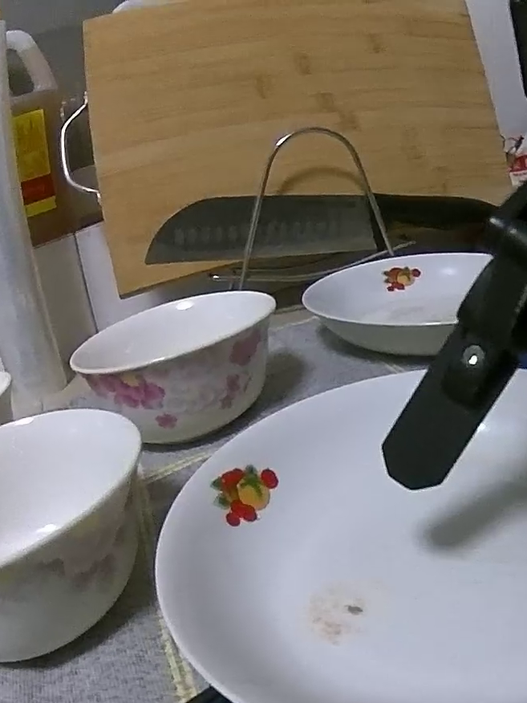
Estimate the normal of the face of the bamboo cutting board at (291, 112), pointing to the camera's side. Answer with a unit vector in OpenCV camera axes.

x=0.21, y=-0.05, z=-0.98

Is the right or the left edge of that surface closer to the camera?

left

